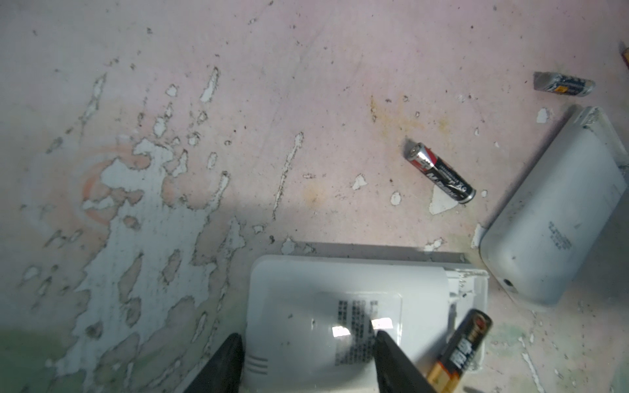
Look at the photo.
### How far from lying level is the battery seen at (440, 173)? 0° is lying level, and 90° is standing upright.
0 degrees

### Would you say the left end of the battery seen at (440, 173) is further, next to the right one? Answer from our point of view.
No

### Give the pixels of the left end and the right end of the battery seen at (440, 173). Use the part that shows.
(412, 148) and (470, 200)

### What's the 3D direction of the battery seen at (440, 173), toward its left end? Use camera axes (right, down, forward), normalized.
x=-0.81, y=-0.56, z=-0.18

